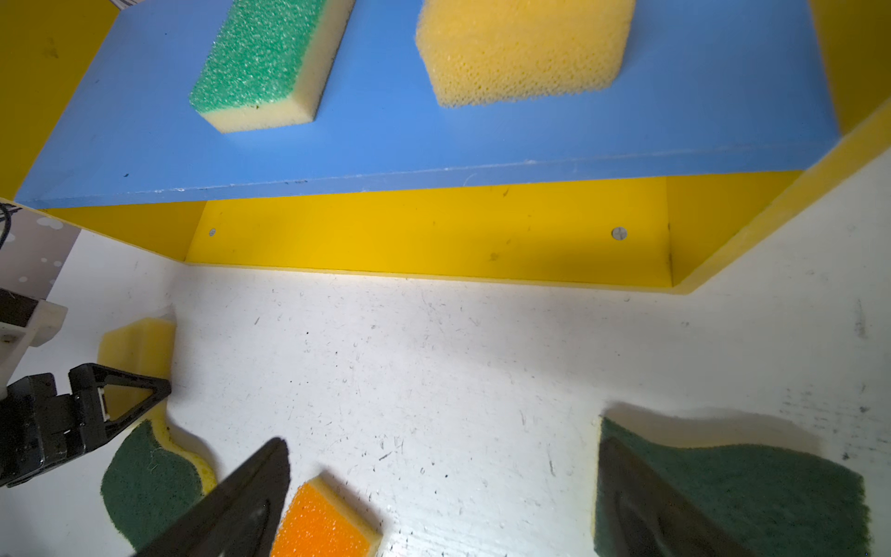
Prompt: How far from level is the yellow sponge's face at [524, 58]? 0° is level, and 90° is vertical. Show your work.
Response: Normal (right, down, forward): (-0.20, 0.92, -0.35)
Up: (-0.31, -0.30, -0.90)
Result: 84°

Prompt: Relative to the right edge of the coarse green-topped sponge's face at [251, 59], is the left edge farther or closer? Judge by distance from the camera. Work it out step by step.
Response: Normal (right, down, forward): (-0.31, -0.27, -0.91)
Result: Farther

